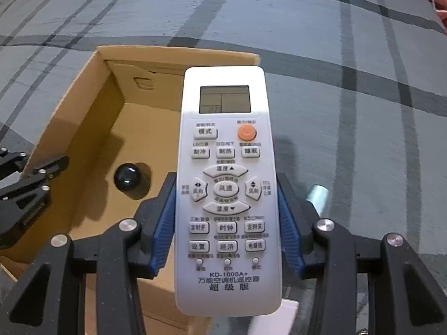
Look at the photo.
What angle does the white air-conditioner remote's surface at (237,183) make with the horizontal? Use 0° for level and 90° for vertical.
6°

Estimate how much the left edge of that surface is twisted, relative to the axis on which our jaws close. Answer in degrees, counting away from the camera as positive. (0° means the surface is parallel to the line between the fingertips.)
2

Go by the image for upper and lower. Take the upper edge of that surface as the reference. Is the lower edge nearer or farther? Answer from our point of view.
nearer

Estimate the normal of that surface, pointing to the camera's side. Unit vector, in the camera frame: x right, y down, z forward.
x=-0.05, y=-0.28, z=-0.96

